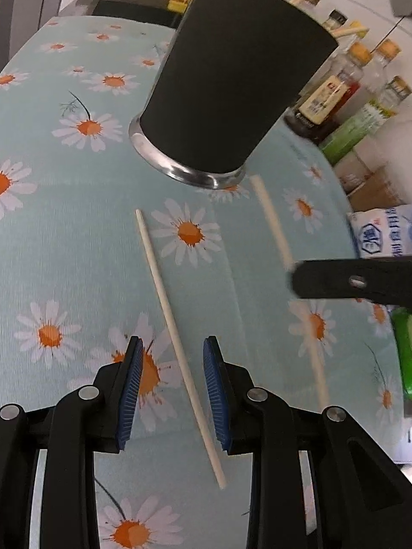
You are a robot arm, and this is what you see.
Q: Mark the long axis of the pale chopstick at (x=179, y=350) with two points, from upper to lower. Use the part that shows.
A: (x=137, y=208) and (x=223, y=488)
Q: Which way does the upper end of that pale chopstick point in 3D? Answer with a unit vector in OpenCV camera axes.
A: x=-0.32, y=-0.91, z=0.26
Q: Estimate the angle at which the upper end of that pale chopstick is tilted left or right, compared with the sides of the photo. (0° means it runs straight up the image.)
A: Left by 17°.
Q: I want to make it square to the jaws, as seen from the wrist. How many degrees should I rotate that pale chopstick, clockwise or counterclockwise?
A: Turn it clockwise by 20°.
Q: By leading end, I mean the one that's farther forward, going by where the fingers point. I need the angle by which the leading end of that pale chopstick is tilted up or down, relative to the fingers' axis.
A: Up by 58°.
